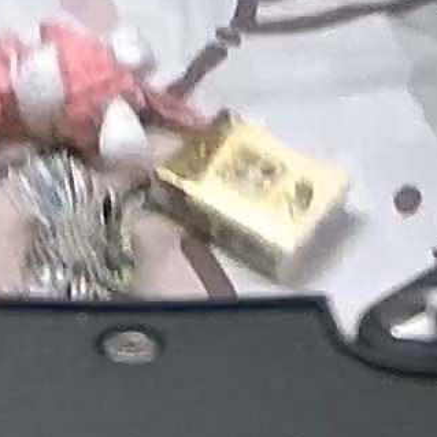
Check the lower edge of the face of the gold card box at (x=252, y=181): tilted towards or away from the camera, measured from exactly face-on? Towards
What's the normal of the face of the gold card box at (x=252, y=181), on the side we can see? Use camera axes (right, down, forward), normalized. (0.05, -0.56, -0.83)
